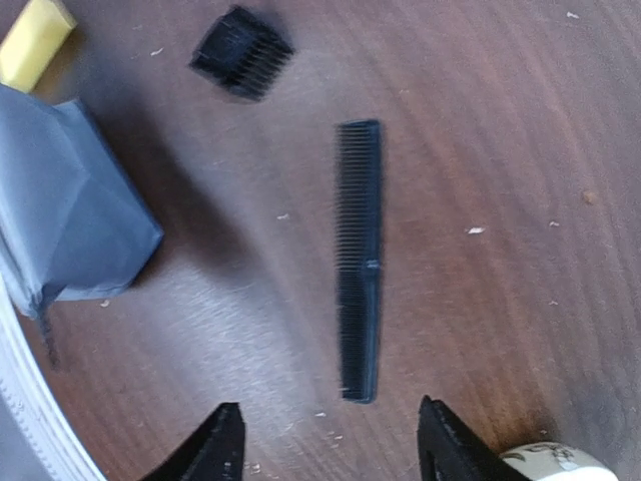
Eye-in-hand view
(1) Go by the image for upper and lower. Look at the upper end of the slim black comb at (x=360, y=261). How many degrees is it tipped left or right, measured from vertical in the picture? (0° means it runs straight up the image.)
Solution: right by 1°
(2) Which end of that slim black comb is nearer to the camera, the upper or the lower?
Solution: upper
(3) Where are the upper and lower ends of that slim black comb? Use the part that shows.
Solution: (x=359, y=119) and (x=357, y=403)
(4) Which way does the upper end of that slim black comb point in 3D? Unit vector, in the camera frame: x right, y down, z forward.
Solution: [0.00, -1.00, -0.07]
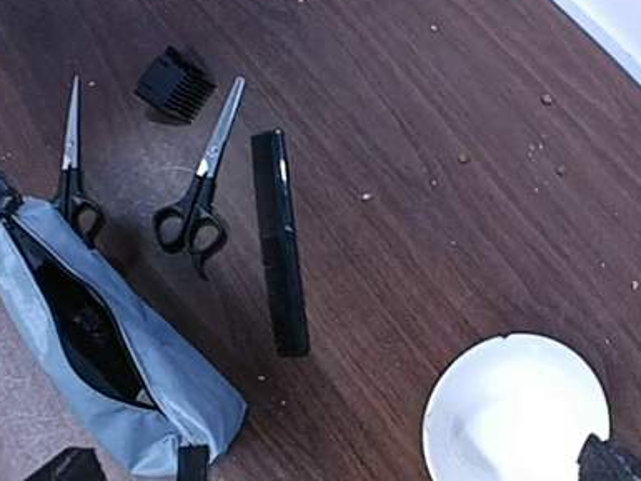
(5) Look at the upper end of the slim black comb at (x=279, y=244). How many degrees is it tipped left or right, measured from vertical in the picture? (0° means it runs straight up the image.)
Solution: left by 8°
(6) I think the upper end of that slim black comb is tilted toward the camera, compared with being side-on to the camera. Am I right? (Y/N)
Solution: N
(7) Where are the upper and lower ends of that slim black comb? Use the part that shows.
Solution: (x=264, y=130) and (x=295, y=357)
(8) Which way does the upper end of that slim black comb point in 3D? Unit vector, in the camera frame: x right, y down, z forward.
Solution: [-0.15, -0.94, 0.32]
